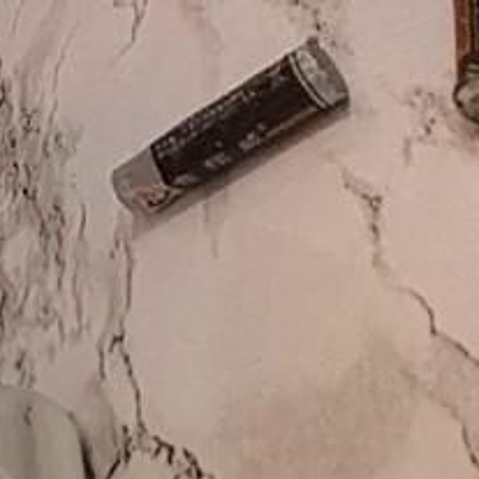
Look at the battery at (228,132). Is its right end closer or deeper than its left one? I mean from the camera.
closer
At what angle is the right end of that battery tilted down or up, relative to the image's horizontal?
31 degrees up
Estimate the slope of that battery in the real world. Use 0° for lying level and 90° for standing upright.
1 degree
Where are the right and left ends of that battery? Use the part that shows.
(338,68) and (121,199)
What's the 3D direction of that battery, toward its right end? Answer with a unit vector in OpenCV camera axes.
x=0.78, y=-0.42, z=-0.46
